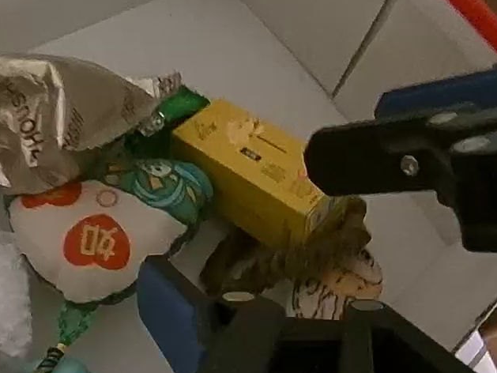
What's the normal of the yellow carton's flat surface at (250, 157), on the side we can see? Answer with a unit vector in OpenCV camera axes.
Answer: x=0.02, y=-0.70, z=-0.72
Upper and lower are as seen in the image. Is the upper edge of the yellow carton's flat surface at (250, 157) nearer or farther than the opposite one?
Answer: farther
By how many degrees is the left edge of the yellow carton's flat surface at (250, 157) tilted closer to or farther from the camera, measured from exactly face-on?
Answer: closer by 1°
